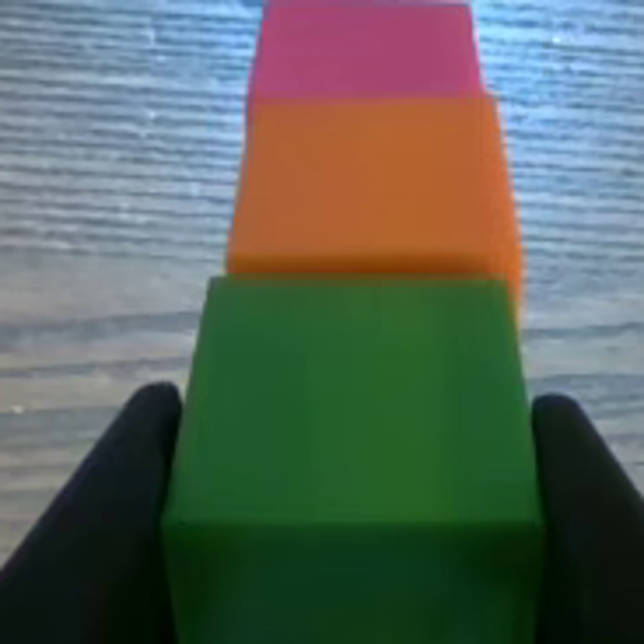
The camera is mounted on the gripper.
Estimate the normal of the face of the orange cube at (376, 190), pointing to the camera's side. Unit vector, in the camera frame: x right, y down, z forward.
[0.02, -0.72, -0.70]
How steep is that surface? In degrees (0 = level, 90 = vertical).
86°
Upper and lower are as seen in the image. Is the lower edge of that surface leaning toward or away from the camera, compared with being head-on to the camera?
Toward
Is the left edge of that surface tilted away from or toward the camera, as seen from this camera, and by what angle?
5° toward
